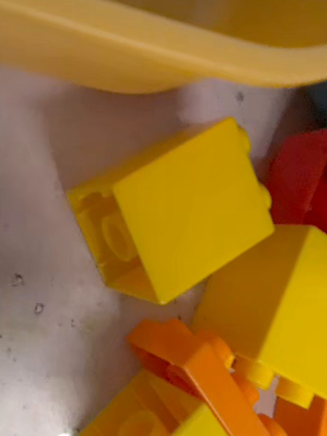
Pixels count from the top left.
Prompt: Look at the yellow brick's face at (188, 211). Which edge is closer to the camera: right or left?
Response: Left

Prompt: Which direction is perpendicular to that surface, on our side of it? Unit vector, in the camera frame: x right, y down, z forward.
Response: [0.52, 0.02, -0.85]

